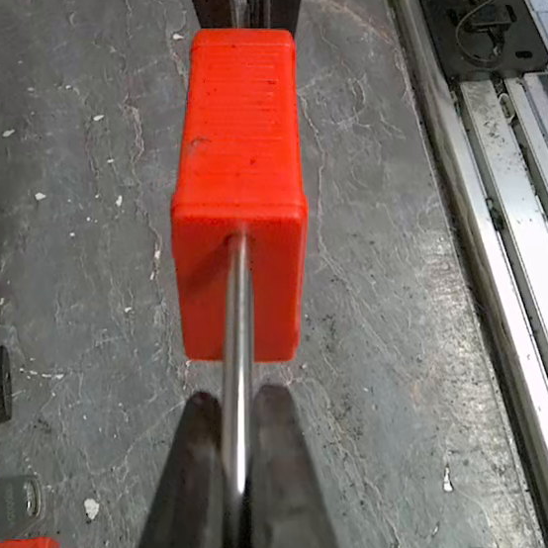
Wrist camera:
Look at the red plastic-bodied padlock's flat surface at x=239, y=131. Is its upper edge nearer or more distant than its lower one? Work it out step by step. Normal (right, down, forward): x=0.03, y=-0.60, z=-0.80
Result: More distant.
